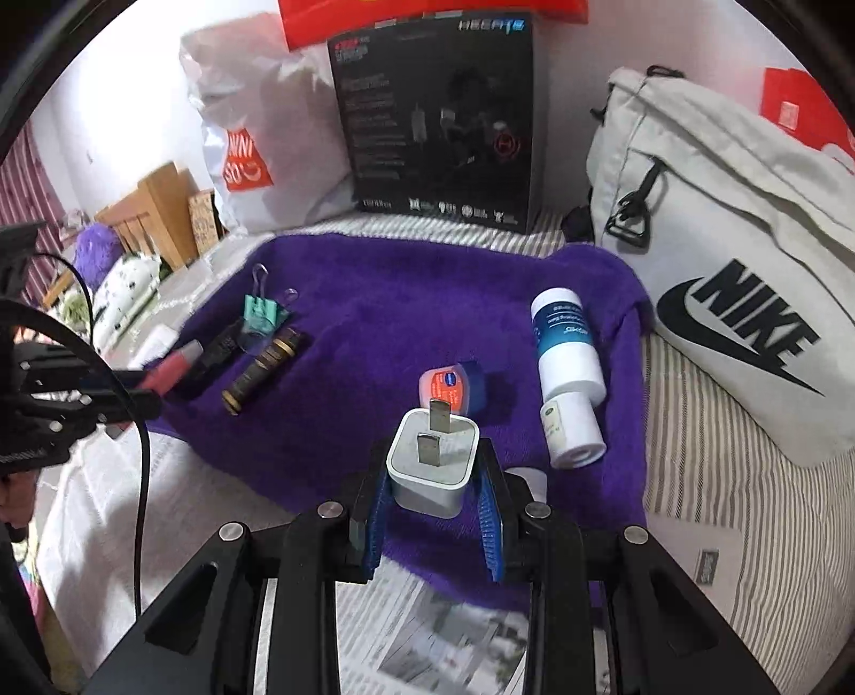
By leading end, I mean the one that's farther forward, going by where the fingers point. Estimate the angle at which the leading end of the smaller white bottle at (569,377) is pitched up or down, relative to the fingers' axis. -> Up by 43°.
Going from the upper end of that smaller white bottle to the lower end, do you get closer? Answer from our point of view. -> Yep.
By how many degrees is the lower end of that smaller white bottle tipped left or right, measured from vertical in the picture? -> Right by 7°.
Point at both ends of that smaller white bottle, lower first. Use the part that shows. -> (576,469) and (555,287)
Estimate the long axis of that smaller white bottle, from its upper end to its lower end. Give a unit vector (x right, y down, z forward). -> [-0.12, 0.82, -0.56]
